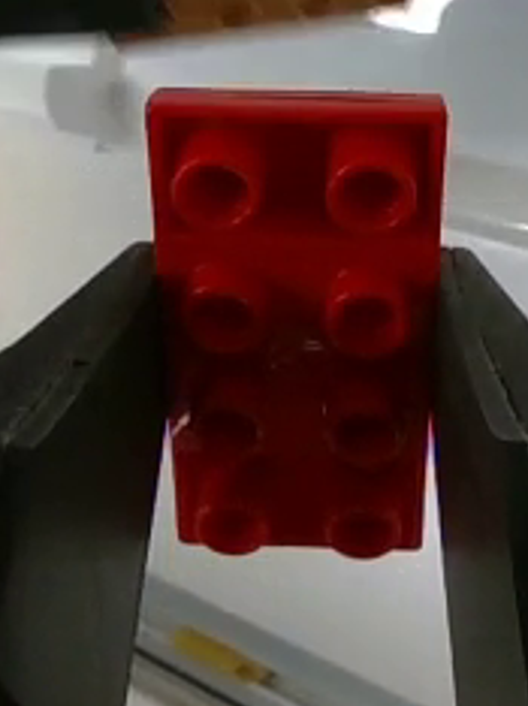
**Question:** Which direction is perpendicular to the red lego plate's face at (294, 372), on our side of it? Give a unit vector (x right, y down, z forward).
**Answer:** [-0.05, 0.50, -0.87]

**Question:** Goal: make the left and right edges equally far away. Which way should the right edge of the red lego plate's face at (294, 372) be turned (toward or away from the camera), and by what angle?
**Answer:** turn it 2° away from the camera

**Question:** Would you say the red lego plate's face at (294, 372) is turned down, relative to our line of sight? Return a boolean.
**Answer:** true

